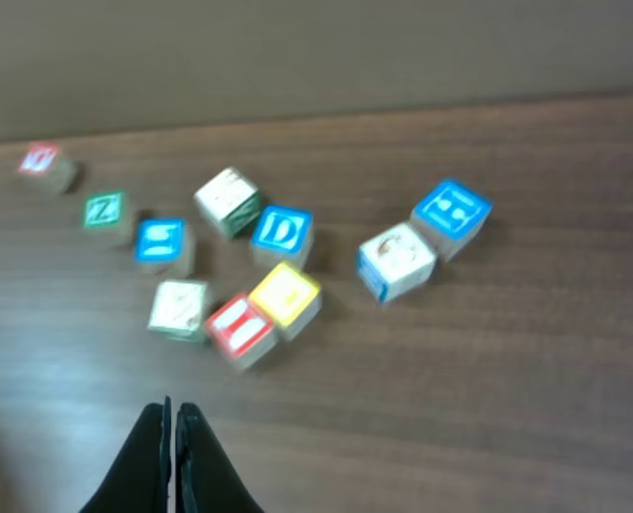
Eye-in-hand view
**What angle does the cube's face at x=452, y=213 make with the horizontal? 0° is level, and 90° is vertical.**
3°

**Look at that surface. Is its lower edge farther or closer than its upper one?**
Closer

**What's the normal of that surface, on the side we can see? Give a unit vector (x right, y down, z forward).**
[-0.07, -0.46, -0.88]

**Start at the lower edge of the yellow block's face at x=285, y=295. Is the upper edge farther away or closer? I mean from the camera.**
Farther away

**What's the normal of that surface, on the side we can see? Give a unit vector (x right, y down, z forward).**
[-0.02, -0.45, -0.89]

